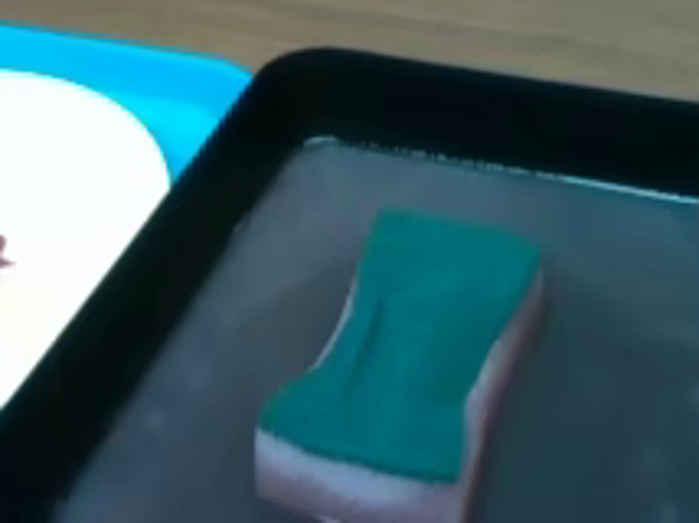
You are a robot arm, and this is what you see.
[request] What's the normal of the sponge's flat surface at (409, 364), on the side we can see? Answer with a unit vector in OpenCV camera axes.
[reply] x=-0.05, y=-0.72, z=-0.69
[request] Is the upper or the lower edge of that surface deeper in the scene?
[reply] the upper edge
